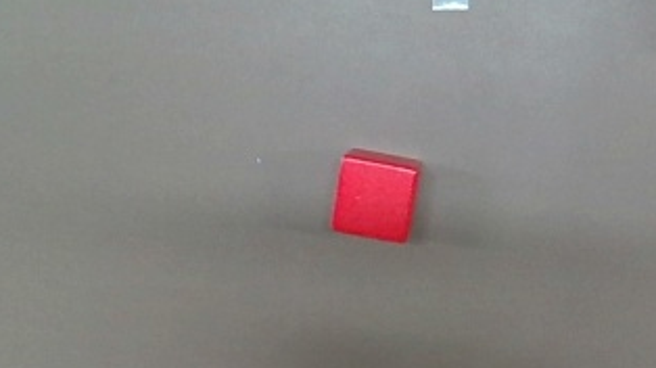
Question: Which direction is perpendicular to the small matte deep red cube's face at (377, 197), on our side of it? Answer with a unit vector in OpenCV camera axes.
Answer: x=-0.20, y=0.23, z=-0.95

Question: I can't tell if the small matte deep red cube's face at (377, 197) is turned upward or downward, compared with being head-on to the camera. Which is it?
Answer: Downward

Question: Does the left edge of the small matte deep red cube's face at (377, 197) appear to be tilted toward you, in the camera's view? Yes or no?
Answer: No

